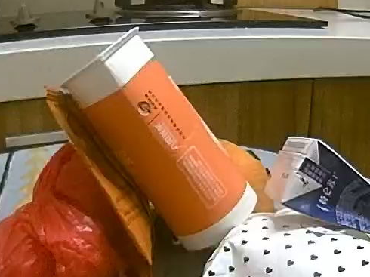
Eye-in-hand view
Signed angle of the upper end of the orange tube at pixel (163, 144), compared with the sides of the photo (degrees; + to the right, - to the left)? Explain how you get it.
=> Ends: upper (94, 57); lower (232, 231)
Result: -39
